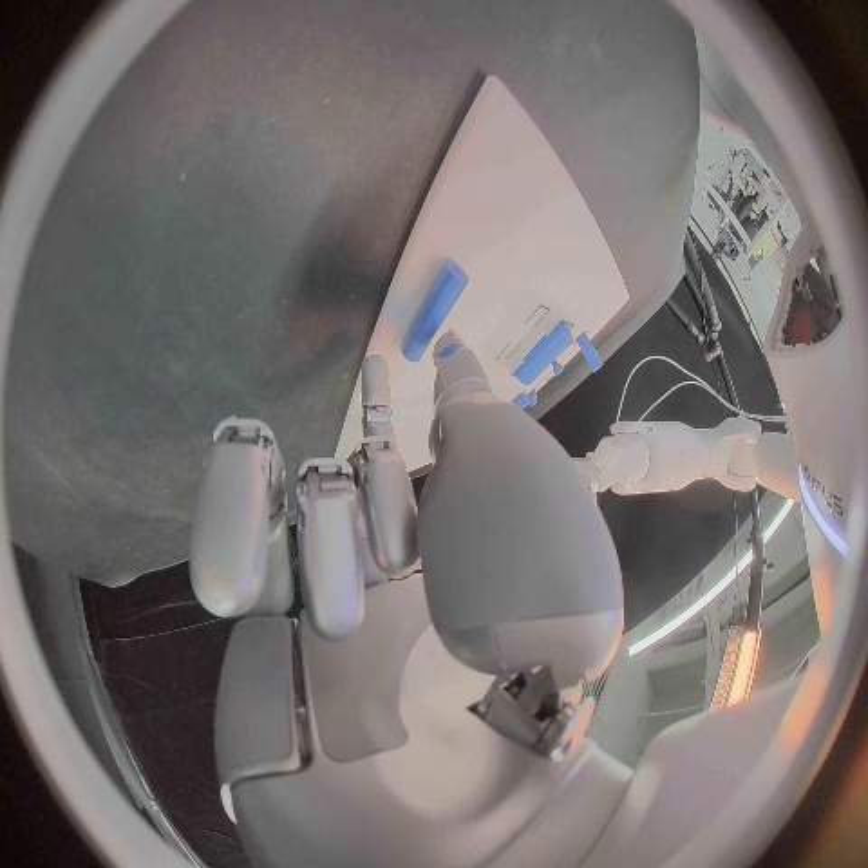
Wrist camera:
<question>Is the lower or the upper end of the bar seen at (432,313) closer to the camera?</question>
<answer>Upper</answer>
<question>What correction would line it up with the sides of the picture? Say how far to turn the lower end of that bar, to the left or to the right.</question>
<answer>Turn it 30 deg right</answer>
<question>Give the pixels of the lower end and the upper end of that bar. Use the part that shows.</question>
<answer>(406,358) and (459,267)</answer>
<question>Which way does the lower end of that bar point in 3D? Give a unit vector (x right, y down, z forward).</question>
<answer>[-0.52, 0.48, 0.71]</answer>
